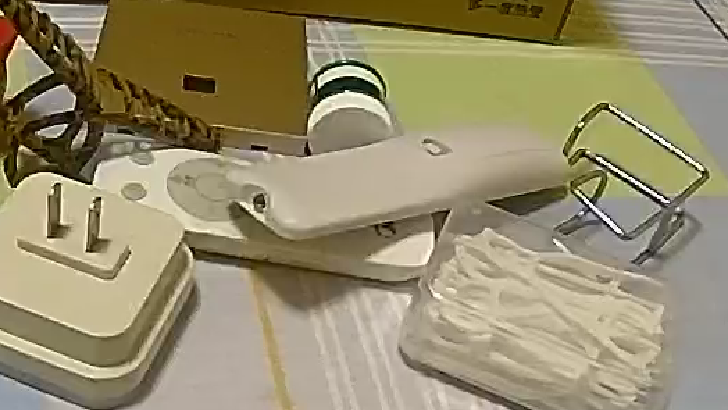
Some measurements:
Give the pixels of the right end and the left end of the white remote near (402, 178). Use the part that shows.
(566, 147) and (238, 211)
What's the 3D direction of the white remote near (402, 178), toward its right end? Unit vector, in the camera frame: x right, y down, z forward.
[0.77, -0.16, 0.62]
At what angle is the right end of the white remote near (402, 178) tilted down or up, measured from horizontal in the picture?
up by 11°
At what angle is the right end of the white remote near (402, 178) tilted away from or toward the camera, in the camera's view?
away from the camera by 42°
